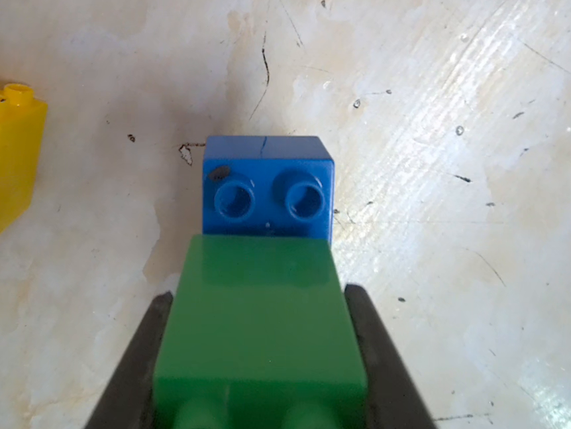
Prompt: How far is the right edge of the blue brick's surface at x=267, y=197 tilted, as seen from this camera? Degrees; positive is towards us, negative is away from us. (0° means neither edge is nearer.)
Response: 0

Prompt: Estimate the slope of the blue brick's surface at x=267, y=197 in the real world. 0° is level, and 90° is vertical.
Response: 4°

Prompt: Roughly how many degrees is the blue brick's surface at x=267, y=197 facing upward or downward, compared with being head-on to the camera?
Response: down by 21°

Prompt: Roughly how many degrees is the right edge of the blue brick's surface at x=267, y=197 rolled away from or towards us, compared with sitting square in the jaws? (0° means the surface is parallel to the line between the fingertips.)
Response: towards by 2°

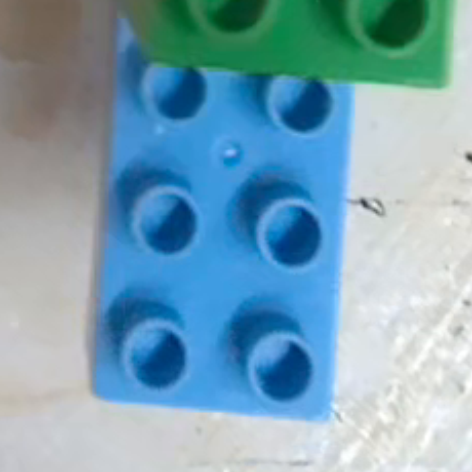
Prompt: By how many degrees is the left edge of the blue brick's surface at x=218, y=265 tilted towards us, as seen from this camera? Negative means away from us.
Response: 8

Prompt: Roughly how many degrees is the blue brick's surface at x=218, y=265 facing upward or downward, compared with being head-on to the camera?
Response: down by 15°

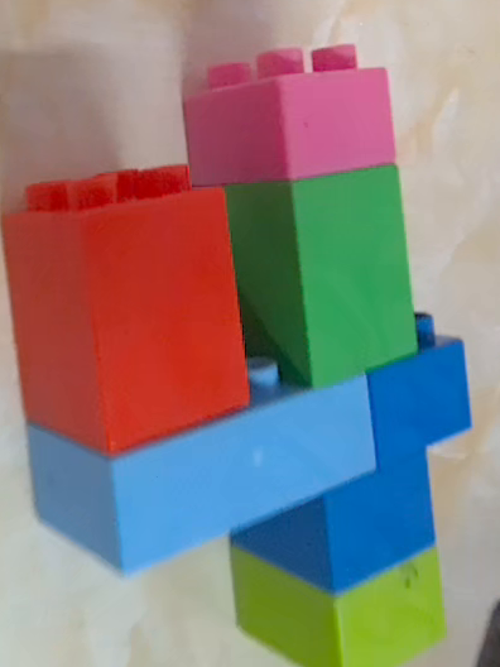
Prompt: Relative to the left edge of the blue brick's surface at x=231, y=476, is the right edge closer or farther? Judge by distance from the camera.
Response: farther

